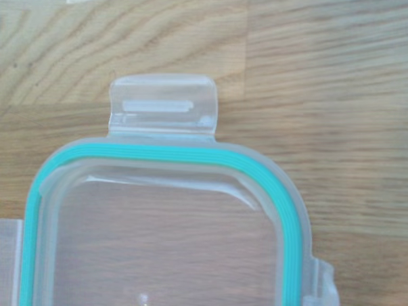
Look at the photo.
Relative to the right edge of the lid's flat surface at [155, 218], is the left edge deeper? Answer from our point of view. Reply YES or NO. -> YES
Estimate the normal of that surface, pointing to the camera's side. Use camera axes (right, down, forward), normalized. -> [-0.43, -0.03, -0.90]
